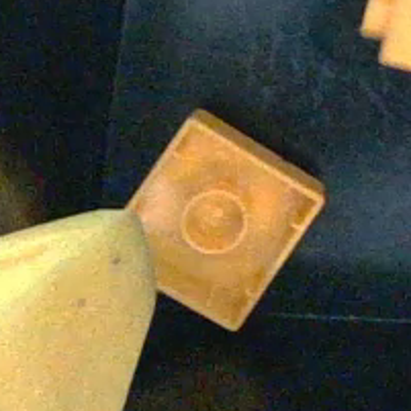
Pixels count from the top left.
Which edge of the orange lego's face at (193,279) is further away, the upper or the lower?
lower

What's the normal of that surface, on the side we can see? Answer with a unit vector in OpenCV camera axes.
(-0.06, 0.25, -0.97)

